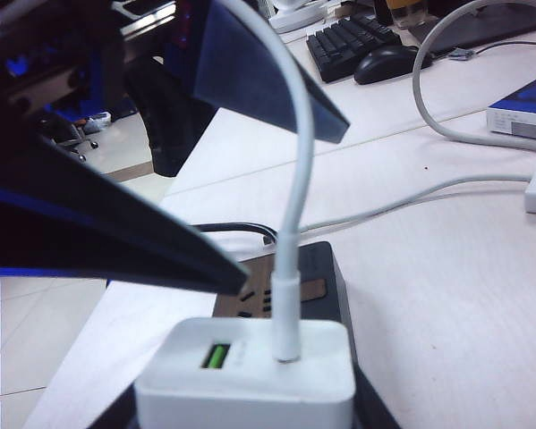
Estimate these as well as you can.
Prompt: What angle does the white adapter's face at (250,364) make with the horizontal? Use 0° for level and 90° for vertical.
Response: 22 degrees

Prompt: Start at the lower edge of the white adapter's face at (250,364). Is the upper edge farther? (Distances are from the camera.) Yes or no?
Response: Yes

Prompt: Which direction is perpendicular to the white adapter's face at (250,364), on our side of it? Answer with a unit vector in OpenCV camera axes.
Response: (-0.03, -0.95, -0.30)

